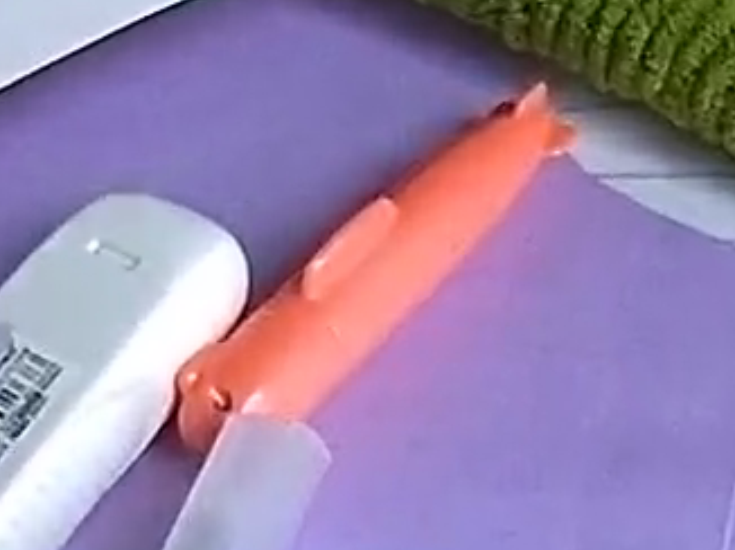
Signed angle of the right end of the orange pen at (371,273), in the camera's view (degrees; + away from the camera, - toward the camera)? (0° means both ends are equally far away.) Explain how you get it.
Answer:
Ends: right (561,108); left (187,444)
Axis, left to right (right, down, forward): x=0.65, y=-0.59, z=0.47
Result: 29
